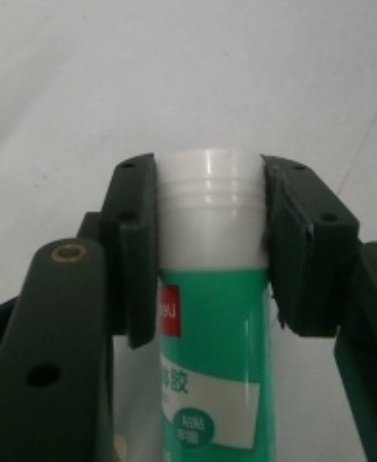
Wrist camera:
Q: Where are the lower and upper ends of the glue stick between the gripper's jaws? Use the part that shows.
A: x=218, y=461 and x=206, y=150
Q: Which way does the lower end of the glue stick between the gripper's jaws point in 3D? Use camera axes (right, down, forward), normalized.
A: [0.03, 0.99, -0.15]
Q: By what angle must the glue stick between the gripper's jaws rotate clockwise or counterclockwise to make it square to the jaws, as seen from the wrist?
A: turn it clockwise by 2 degrees
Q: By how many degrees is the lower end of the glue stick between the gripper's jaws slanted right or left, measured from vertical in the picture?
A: right by 2 degrees
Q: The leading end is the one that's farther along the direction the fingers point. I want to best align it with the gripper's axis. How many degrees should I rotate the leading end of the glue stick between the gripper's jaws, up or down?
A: turn it down by 64 degrees
